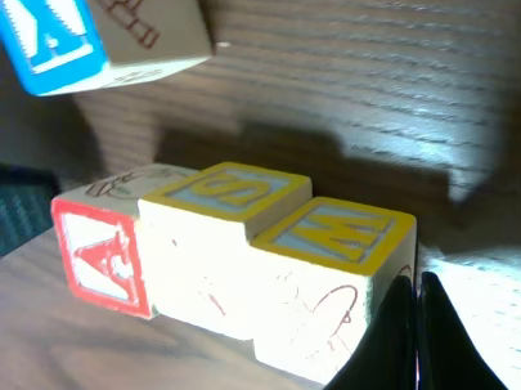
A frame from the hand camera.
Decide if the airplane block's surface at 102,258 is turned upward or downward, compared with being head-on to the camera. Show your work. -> Normal (right, down, forward): [-0.58, 0.38, -0.72]
Result: down
